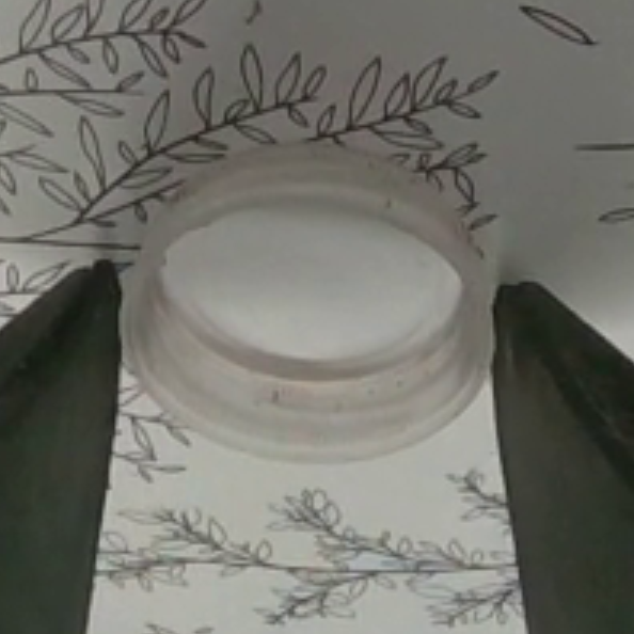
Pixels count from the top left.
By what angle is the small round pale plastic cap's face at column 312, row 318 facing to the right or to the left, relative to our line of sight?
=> 6° to the left
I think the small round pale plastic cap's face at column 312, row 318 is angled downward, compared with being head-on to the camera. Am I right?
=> yes
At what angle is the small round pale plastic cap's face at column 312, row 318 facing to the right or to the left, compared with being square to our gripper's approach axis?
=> 4° to the left
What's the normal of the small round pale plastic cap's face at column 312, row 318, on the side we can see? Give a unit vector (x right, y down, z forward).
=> (-0.08, 0.65, -0.76)
